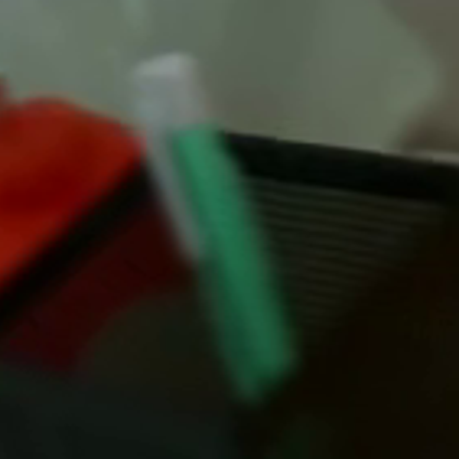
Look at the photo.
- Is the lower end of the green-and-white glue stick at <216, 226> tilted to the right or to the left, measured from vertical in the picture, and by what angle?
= 20° right
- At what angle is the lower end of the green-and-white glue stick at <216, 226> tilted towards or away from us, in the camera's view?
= 6° away
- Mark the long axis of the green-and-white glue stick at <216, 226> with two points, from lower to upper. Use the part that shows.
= <277, 394> and <155, 55>
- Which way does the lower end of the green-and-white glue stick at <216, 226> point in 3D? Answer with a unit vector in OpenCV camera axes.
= x=0.34, y=0.93, z=0.11
